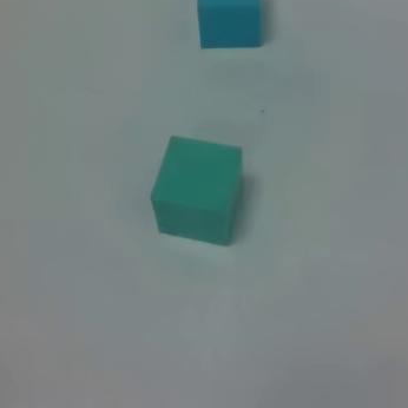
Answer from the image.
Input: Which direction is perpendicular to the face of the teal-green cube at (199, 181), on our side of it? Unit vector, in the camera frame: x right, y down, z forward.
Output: [-0.06, -0.45, -0.89]
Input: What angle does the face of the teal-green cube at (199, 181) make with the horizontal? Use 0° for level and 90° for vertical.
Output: 5 degrees.
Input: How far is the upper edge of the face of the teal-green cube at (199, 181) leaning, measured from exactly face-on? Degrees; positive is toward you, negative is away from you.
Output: -29
